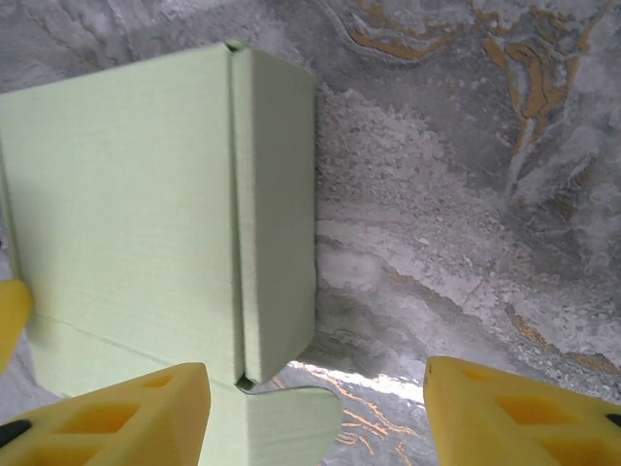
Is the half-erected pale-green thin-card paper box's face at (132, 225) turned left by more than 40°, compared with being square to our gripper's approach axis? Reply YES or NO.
NO
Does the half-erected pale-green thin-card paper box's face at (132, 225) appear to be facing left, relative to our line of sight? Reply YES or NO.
YES
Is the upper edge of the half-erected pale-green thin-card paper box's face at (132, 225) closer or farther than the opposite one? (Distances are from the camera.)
closer
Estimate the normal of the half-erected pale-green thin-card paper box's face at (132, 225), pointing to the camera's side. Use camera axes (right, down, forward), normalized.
[-0.49, 0.14, -0.86]
